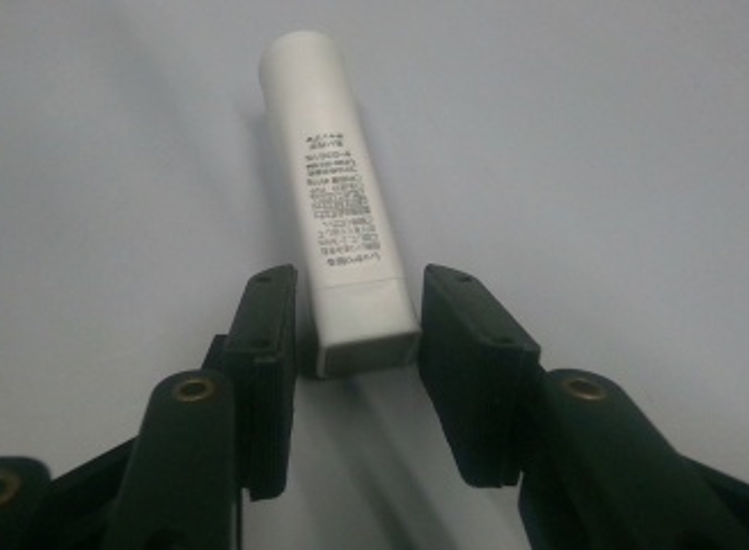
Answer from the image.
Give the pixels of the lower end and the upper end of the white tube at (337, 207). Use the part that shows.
(378, 370) and (294, 32)
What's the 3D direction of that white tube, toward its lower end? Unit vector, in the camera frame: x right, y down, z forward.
[0.23, 0.86, -0.46]
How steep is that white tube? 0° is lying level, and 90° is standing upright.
3°.
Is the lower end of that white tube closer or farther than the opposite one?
Closer.
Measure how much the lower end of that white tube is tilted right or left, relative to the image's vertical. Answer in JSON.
{"direction": "right", "degrees": 14}
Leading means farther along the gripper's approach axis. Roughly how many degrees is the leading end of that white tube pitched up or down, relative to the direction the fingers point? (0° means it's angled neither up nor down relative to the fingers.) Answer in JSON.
{"direction": "up", "degrees": 43}
